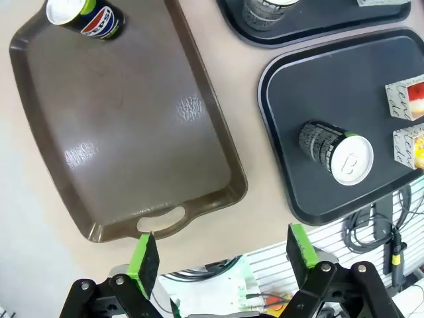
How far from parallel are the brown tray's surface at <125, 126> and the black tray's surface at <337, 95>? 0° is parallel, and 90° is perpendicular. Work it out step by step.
Normal (right, down, forward): (-0.03, 0.28, -0.96)
Other normal: (-0.02, 0.28, -0.96)
Result: 0°
